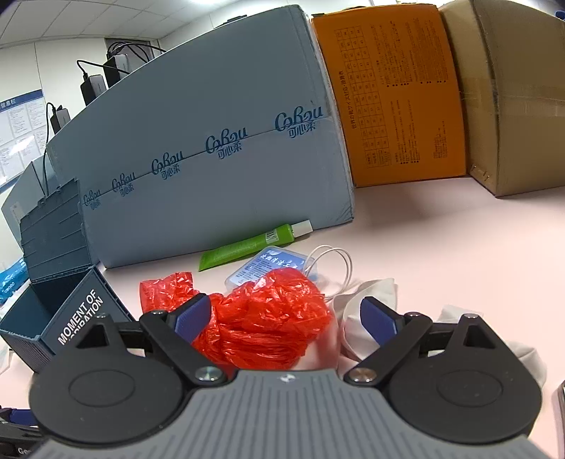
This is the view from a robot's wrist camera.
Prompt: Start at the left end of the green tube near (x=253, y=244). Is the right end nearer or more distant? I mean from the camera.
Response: nearer

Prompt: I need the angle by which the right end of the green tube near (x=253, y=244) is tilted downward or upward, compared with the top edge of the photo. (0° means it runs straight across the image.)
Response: upward by 19°

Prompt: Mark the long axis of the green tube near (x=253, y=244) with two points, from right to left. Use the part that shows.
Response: (x=311, y=225) and (x=196, y=264)

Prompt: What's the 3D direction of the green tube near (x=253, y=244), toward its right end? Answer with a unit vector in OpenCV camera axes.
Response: [0.94, -0.32, -0.13]

